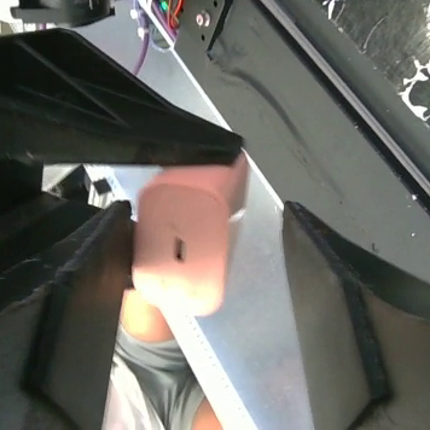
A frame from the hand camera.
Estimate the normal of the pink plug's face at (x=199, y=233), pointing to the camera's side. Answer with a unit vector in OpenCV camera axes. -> x=-0.15, y=0.42, z=-0.90
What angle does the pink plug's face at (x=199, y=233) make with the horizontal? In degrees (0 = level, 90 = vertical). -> 46 degrees
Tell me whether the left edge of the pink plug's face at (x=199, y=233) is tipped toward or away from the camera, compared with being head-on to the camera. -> away
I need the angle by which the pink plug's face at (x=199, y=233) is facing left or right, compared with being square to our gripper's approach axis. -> left by 11 degrees
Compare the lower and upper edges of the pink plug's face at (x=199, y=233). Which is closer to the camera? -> upper
